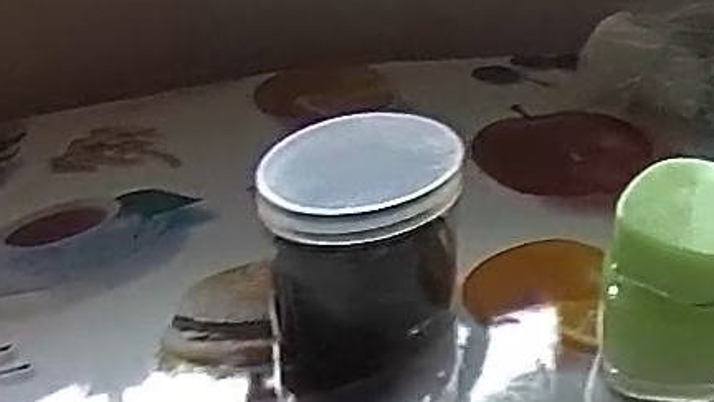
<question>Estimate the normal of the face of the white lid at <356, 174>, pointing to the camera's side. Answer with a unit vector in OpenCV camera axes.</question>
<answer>x=-0.07, y=-0.84, z=-0.55</answer>
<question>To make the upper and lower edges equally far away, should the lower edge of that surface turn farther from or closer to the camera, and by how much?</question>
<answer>turn it farther from the camera by 58 degrees</answer>
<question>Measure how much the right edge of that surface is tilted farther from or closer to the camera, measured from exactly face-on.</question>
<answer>closer by 7 degrees</answer>
